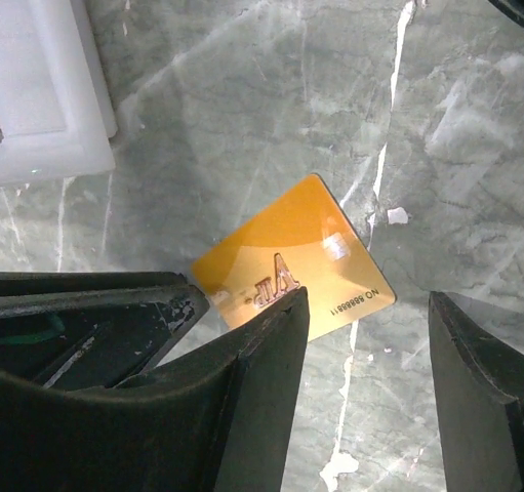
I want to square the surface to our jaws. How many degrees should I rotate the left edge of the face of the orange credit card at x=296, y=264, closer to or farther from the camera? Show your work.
Normal (right, down, forward): (-0.61, 0.36, -0.71)
Line between the fingertips: (0.96, 0.00, -0.27)
Result: Turn it closer to the camera by 23°.
